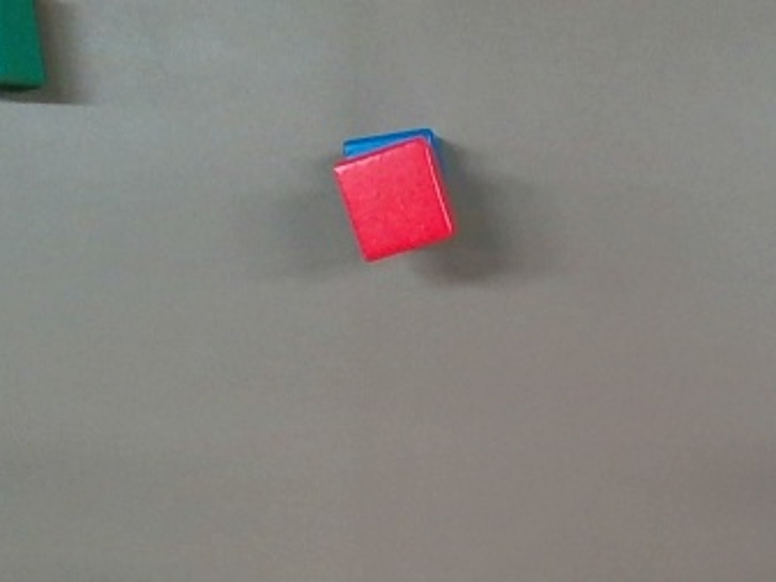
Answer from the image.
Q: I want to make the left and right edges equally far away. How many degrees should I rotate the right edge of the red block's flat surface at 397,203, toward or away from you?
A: turn it 9 degrees away from me
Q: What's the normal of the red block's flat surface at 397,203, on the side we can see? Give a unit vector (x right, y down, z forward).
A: (-0.18, 0.08, -0.98)
